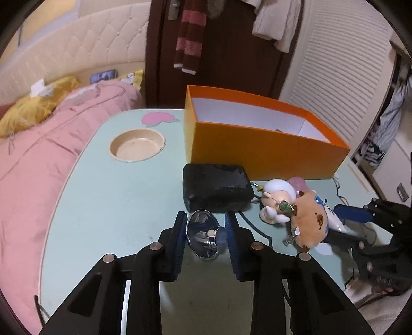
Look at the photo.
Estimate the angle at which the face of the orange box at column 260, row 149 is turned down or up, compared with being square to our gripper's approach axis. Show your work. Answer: Normal (right, down, forward): [0.13, 0.69, -0.71]
Fingers: [-0.01, -0.22, 0.98]
Result: down by 31°
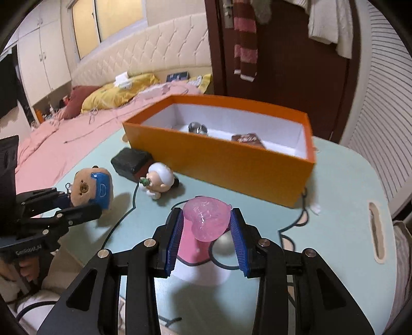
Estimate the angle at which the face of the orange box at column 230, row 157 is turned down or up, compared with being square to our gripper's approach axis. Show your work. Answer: Normal (right, down, forward): [-0.43, 0.64, -0.64]
Fingers: [-0.01, -0.22, 0.97]
Result: down by 32°
